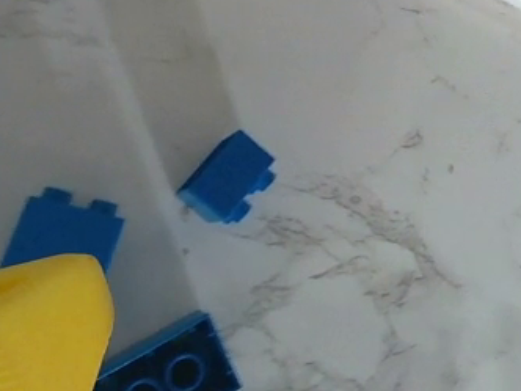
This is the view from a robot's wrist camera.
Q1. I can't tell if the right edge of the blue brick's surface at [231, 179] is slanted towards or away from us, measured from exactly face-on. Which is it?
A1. away

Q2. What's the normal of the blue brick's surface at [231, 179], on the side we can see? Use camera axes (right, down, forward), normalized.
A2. x=0.26, y=-0.07, z=-0.96

